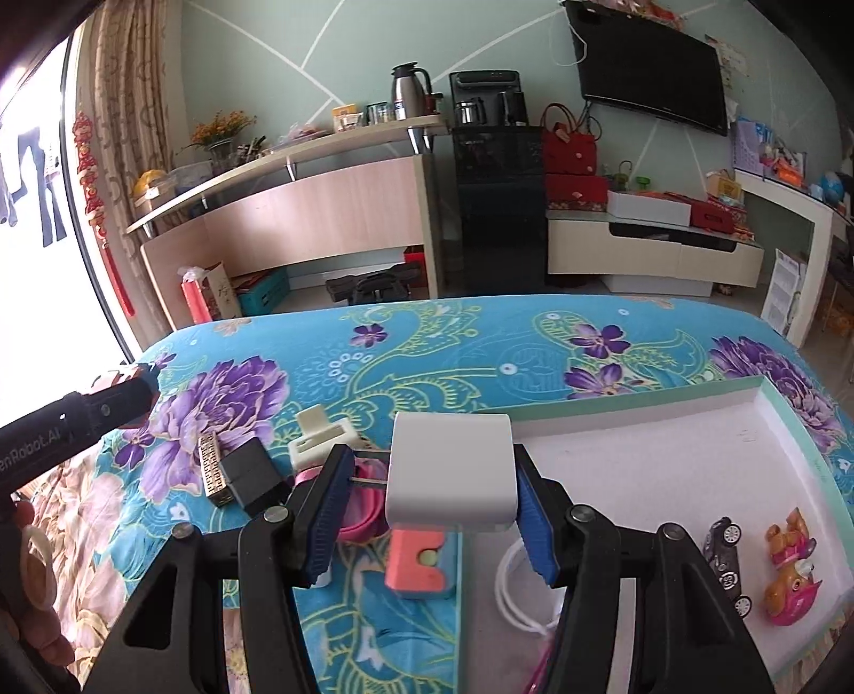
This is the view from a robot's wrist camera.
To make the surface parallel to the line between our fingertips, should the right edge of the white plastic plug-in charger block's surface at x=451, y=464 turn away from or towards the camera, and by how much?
turn it 2 deg away from the camera
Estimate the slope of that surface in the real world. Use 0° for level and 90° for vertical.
11 deg
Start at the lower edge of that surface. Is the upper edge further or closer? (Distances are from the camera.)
further
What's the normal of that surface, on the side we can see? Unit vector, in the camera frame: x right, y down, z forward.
[-0.03, -0.71, -0.70]
